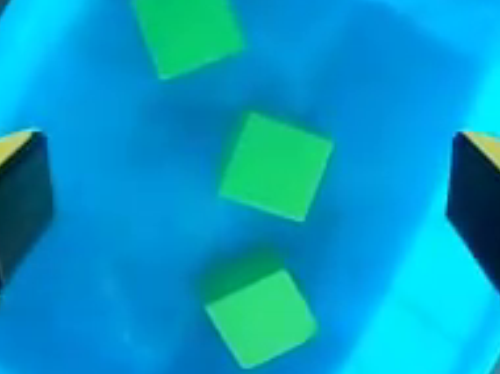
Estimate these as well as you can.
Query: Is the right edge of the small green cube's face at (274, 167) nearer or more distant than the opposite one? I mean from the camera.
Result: more distant
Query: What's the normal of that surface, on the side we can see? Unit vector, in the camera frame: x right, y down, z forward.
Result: x=0.14, y=0.17, z=-0.98
